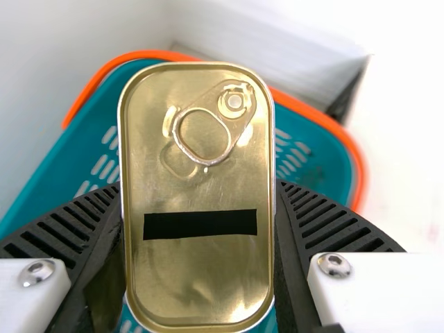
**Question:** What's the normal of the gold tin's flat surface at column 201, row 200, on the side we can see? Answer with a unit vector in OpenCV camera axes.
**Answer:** [0.05, 0.01, -1.00]

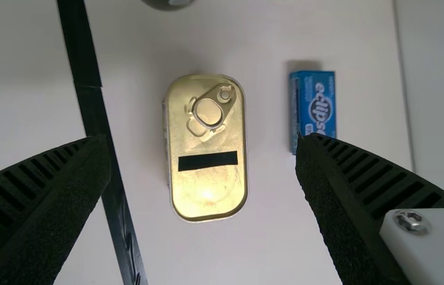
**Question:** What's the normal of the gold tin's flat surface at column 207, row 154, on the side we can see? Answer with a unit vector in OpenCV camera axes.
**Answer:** [0.24, 0.10, -0.97]

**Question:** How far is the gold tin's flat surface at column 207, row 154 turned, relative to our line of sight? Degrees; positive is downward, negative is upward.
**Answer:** 9

